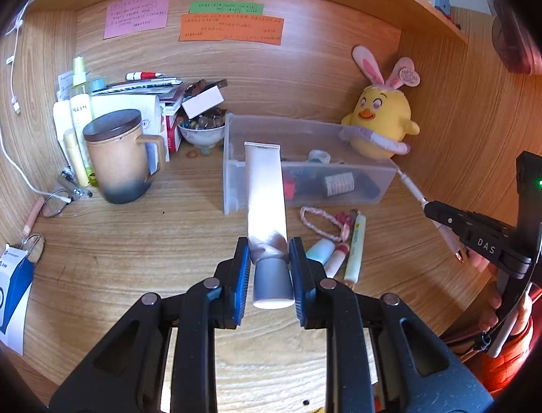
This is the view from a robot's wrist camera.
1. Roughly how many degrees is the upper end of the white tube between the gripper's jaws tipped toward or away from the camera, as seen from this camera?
39 deg away
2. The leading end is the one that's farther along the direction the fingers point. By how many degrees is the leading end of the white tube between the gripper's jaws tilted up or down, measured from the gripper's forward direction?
33 deg up
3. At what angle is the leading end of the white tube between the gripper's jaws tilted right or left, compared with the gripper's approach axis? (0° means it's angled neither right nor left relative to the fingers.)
4 deg left
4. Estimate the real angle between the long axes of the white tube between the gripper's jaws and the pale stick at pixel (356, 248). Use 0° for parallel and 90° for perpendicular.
30 deg
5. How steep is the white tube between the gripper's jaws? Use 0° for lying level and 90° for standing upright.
9 deg
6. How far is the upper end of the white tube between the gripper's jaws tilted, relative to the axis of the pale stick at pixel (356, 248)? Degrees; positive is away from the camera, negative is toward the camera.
-7
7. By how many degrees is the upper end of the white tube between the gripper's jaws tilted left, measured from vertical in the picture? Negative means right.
4
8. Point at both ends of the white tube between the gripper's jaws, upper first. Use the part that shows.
(262, 140) and (273, 309)
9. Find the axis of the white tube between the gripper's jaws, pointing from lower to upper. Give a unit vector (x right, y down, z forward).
x=-0.06, y=-0.79, z=0.61
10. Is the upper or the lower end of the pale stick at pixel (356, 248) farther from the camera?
Upper
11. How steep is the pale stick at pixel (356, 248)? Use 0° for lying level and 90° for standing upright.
1 deg
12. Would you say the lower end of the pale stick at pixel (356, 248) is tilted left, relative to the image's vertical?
Yep
